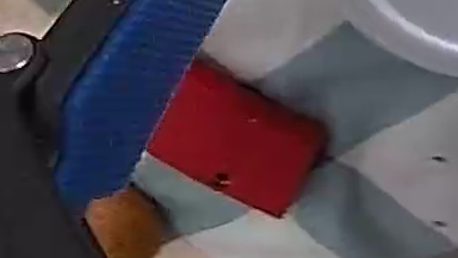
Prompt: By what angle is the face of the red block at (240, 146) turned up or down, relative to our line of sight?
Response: down by 40 degrees

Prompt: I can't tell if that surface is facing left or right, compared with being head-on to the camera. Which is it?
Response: left

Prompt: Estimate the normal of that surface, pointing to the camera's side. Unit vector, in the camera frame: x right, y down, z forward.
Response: (-0.32, 0.59, -0.74)

